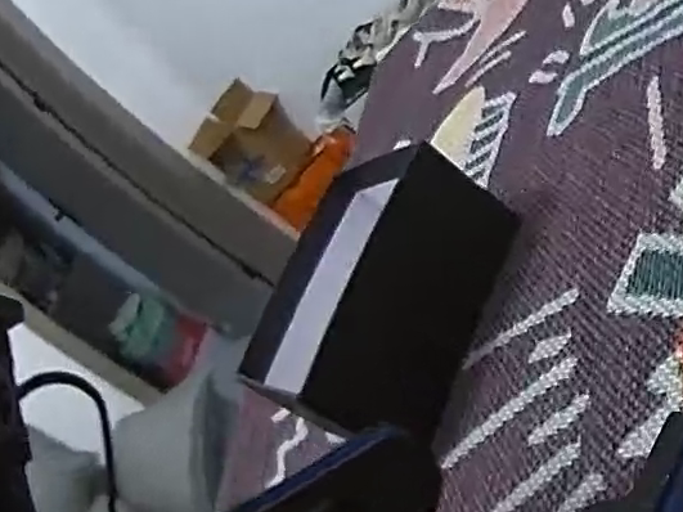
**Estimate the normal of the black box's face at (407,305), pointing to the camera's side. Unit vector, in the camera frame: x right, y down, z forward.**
x=0.38, y=-0.04, z=-0.92

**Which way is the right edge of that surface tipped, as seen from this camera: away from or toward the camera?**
Away.

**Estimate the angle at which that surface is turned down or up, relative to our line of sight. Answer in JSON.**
{"direction": "none", "degrees": 0}

